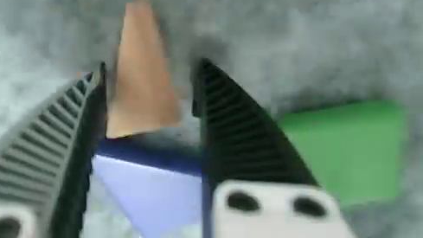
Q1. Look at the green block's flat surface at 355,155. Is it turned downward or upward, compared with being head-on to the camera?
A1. down

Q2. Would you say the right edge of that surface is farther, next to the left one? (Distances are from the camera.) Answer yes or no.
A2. yes

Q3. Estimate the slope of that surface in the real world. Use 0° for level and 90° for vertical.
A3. 5°

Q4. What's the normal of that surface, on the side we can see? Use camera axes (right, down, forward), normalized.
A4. [0.13, 0.53, -0.84]

